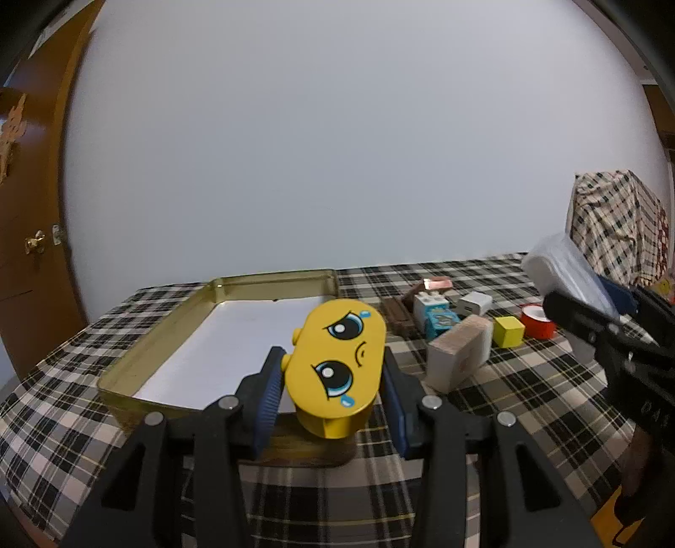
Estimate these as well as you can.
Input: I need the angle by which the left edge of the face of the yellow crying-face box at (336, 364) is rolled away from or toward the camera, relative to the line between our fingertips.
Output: 0 degrees
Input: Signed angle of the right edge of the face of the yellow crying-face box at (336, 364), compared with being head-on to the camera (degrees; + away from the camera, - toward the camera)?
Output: 2
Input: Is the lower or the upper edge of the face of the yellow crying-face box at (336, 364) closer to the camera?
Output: The lower edge
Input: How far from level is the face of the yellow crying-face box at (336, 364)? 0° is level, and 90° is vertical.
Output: 24 degrees
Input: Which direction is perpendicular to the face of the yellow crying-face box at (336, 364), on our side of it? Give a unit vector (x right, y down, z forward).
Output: (0.03, -0.78, -0.63)
